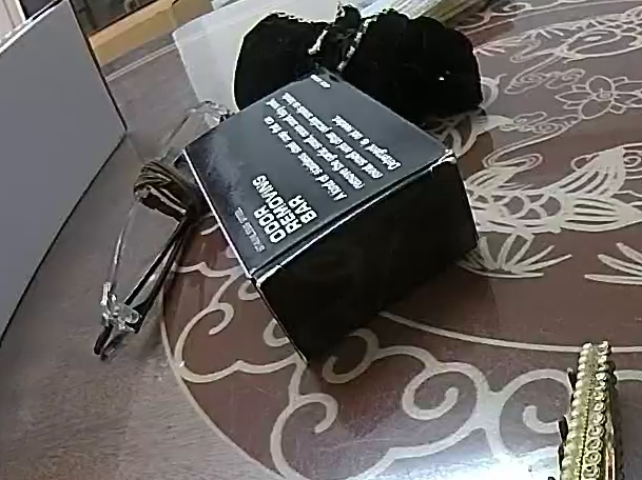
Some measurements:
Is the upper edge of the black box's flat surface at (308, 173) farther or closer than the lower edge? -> Farther
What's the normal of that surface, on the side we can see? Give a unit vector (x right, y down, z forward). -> x=-0.39, y=-0.73, z=-0.56
